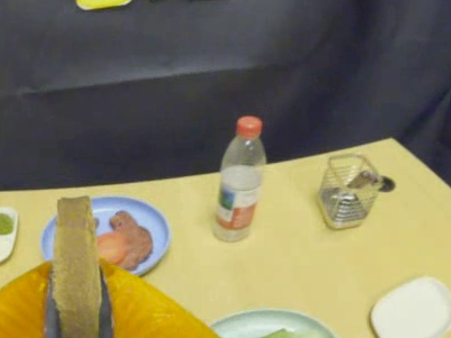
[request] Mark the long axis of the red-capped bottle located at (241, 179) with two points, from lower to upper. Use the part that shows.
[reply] (229, 241) and (248, 115)
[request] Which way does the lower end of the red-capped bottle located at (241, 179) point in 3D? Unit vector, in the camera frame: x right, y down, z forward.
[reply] x=-0.08, y=0.89, z=0.45
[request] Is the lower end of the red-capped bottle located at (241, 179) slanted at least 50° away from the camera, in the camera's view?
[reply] No
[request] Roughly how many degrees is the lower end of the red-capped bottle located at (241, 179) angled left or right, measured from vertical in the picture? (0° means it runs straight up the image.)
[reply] Left by 9°
